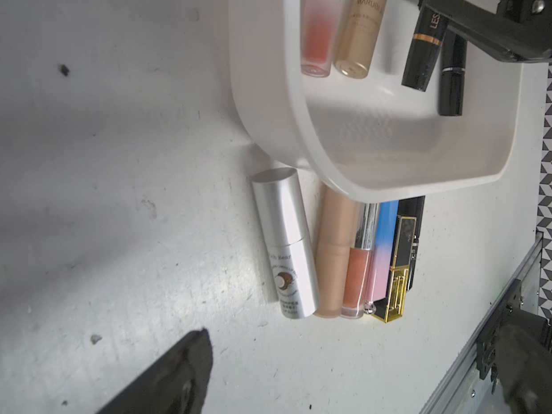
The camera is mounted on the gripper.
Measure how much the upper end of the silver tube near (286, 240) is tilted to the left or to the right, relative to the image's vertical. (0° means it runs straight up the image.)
to the left by 12°
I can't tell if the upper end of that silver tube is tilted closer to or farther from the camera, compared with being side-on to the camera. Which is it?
closer to the camera
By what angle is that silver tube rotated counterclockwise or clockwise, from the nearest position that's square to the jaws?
counterclockwise by 9°
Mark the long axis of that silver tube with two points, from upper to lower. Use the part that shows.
(271, 169) and (302, 318)
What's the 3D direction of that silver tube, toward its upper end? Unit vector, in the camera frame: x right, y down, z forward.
[-0.21, -0.92, -0.32]
